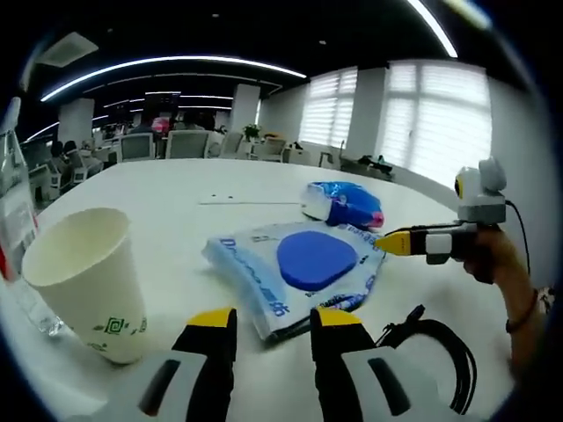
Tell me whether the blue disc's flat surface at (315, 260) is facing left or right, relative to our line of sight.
Right.
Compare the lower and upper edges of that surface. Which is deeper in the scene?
The upper edge.
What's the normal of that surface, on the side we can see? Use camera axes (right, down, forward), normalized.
x=0.22, y=-0.88, z=-0.42
